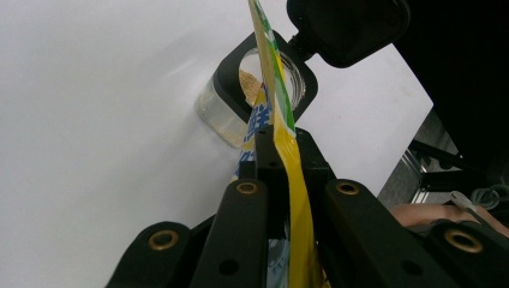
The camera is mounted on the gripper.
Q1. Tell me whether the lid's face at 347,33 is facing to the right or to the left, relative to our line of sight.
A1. left

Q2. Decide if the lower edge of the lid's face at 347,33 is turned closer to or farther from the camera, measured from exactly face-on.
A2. farther

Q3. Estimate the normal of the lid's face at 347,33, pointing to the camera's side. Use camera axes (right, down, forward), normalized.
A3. (-0.56, 0.68, -0.47)

